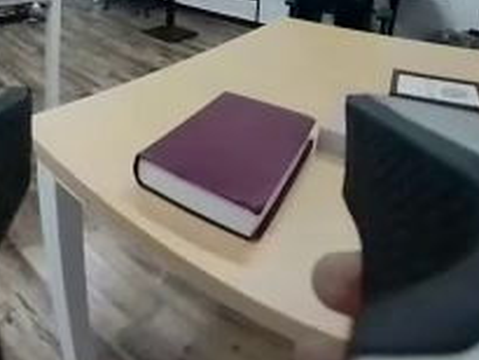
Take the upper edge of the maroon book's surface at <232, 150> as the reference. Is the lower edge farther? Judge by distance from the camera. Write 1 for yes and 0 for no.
0

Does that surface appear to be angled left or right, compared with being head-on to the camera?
Right.

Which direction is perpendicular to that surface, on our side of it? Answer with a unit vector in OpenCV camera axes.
x=0.12, y=-0.77, z=-0.62

